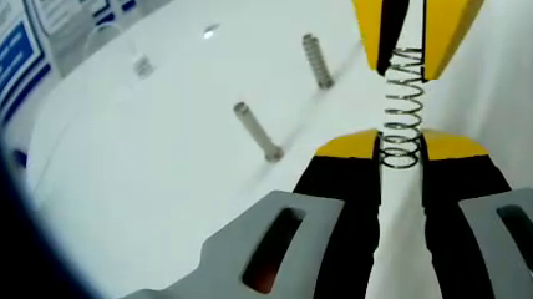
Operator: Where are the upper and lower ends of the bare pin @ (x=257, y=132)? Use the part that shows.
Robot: (x=236, y=102) and (x=279, y=160)
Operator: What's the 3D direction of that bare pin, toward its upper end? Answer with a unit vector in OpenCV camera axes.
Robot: x=-0.44, y=-0.57, z=-0.70
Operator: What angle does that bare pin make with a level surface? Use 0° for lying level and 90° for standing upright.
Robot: 89°
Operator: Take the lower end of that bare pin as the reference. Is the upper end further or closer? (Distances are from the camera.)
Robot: Closer
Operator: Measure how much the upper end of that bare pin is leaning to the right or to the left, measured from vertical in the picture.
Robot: Left by 36°
